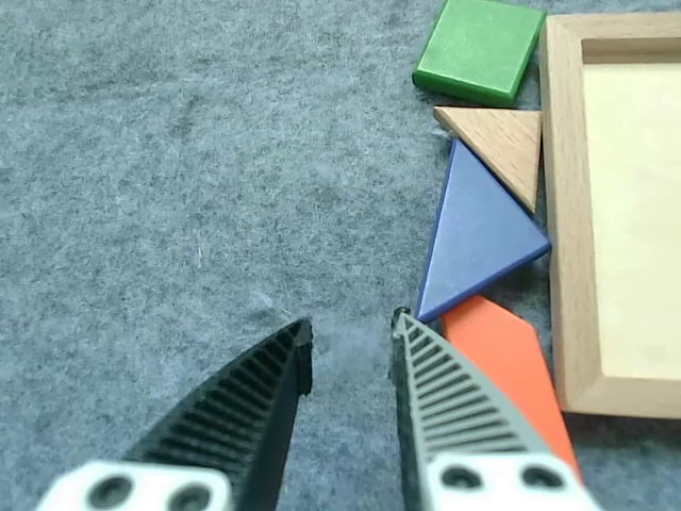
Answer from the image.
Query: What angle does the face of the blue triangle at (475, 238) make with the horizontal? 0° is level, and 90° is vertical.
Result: 15°
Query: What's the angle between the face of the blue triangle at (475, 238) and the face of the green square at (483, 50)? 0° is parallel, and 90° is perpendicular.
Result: 15°
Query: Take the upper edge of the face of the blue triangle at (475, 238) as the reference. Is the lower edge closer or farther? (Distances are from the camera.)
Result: closer
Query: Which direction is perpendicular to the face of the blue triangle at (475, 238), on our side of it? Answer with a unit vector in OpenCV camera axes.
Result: [0.00, -0.40, -0.92]
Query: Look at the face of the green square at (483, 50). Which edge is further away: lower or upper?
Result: upper
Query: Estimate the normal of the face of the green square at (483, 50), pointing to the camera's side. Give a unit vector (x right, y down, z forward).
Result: [-0.20, -0.25, -0.95]
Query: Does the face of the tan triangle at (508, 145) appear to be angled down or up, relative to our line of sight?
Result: up
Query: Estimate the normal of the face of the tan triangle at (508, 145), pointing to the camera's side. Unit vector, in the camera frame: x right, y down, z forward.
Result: [-0.17, -0.24, -0.96]
